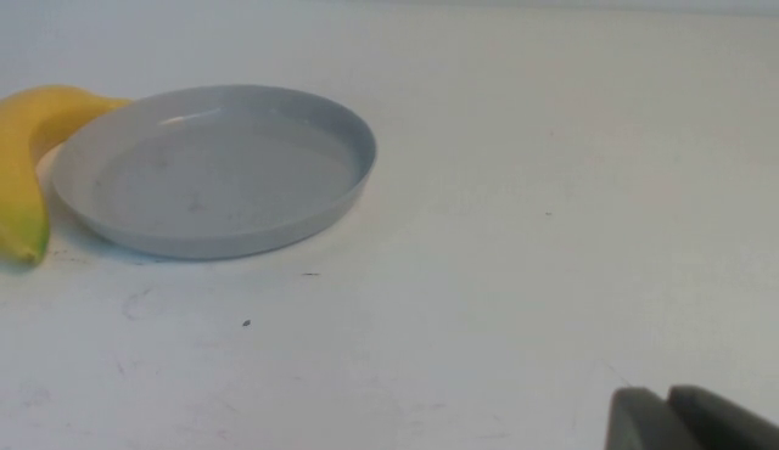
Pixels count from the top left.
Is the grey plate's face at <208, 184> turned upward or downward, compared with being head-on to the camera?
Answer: Upward.
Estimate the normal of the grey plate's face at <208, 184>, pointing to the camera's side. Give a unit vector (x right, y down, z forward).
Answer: x=0.04, y=-0.82, z=-0.57
